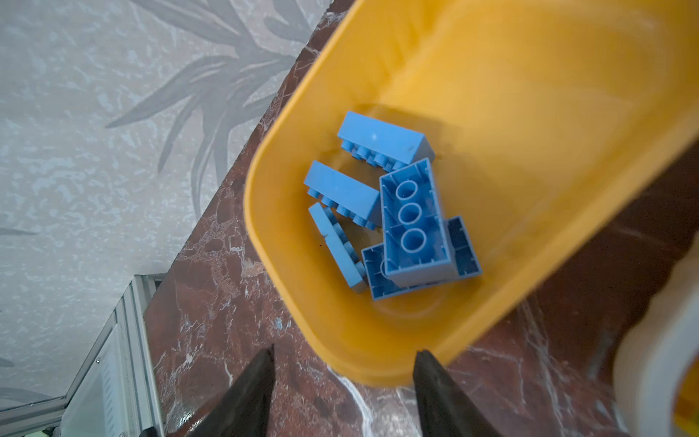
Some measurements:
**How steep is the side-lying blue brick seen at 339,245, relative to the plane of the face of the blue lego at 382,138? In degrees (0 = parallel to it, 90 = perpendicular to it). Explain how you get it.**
Ends: upper 316,202; lower 363,289
Axis, lower to upper (right, down, forward): x=-0.48, y=-0.75, z=0.46
Other normal: x=-0.52, y=-0.23, z=-0.82
Result: 3°

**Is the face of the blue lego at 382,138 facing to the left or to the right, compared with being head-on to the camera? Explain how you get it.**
Normal (right, down, forward): x=-0.52, y=-0.23, z=-0.82
Result: to the left

